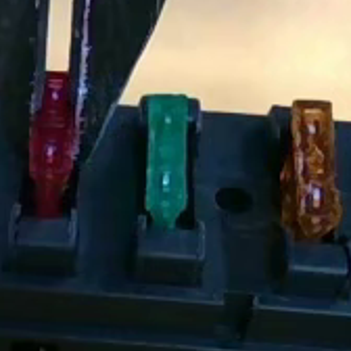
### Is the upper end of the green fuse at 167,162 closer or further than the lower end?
further

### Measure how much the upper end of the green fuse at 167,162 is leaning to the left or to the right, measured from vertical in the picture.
1 deg to the right

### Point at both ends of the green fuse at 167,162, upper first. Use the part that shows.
168,94 and 165,228

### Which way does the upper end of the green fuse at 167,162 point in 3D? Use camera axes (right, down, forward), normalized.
(0.00, -0.77, 0.64)

